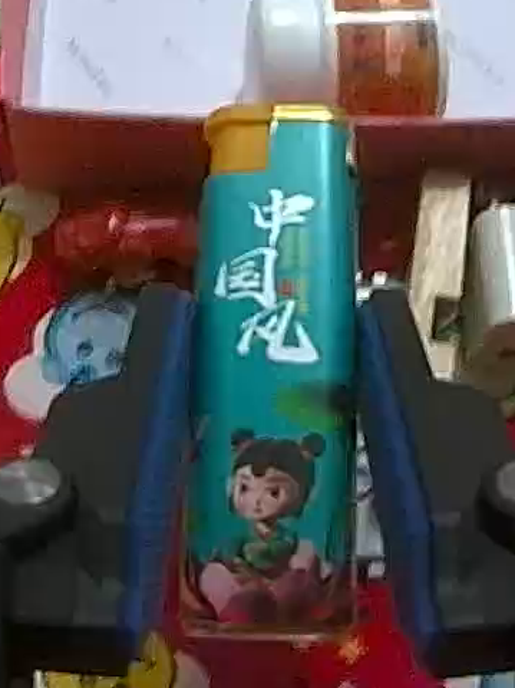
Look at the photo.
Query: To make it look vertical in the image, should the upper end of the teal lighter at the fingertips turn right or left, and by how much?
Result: Turn it left by 2°.
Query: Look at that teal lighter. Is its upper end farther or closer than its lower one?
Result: Farther.
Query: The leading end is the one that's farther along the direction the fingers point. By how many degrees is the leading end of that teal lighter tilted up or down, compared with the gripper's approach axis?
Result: Up by 44°.
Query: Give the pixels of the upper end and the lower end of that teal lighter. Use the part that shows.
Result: 279,104 and 262,634
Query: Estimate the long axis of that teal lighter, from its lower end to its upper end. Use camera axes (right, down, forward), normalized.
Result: [0.03, -0.97, 0.25]
